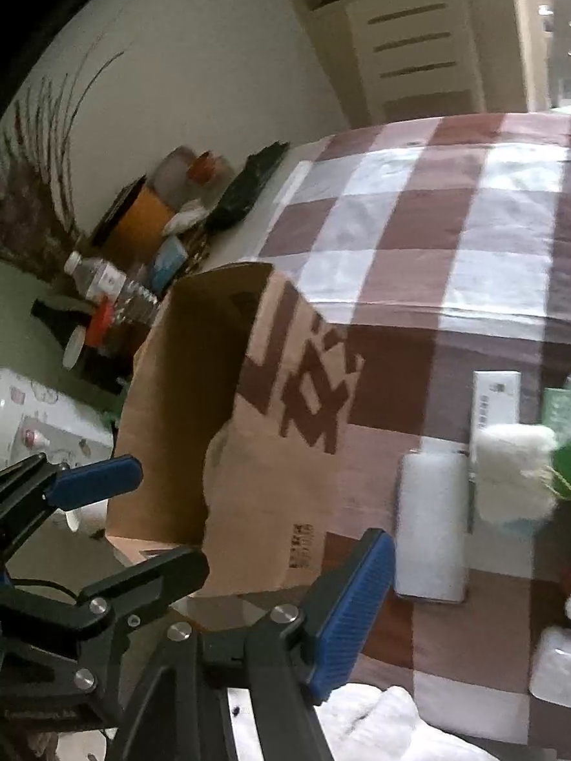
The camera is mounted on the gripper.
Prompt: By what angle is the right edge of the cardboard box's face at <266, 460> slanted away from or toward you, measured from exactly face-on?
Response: 53 degrees away.

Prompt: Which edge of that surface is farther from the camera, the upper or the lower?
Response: Lower.

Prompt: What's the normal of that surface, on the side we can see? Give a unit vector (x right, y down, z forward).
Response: [0.81, 0.09, -0.58]

